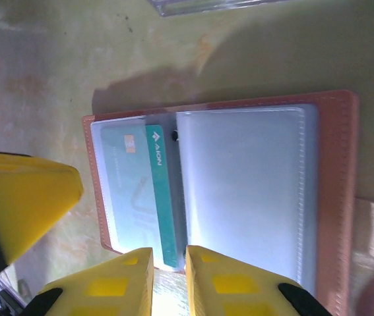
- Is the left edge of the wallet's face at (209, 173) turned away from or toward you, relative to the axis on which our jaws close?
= Away.
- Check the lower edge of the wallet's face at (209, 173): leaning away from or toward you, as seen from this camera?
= Away.
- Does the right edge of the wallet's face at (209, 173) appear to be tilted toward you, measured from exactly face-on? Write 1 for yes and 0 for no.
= 1
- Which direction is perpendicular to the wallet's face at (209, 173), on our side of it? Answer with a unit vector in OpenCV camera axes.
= [-0.55, 0.20, -0.81]
